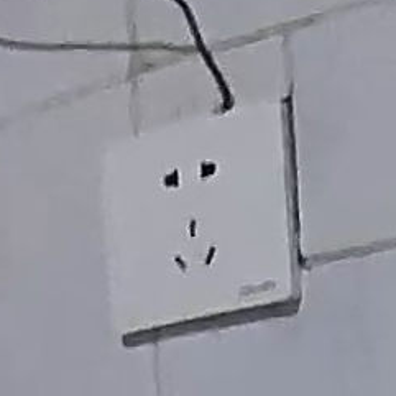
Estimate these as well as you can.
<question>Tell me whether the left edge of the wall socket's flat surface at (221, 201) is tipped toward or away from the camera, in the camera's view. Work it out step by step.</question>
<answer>Normal (right, down, forward): x=-0.54, y=-0.13, z=-0.83
Result: away</answer>
